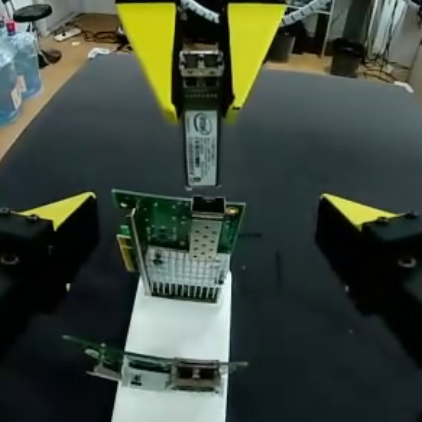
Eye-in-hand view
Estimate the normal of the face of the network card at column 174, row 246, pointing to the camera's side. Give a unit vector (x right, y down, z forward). (-0.06, 0.76, -0.64)
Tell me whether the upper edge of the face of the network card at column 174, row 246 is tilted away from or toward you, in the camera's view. toward
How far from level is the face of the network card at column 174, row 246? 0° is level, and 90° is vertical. 86°
